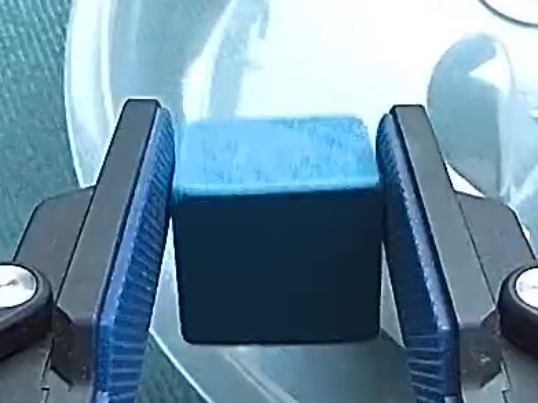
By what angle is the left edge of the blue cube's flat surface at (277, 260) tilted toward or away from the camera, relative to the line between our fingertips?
2° away
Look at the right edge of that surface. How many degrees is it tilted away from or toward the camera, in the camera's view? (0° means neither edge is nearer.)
1° toward
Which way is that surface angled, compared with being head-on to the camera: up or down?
down
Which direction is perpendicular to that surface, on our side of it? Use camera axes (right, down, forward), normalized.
(-0.02, 0.51, -0.86)
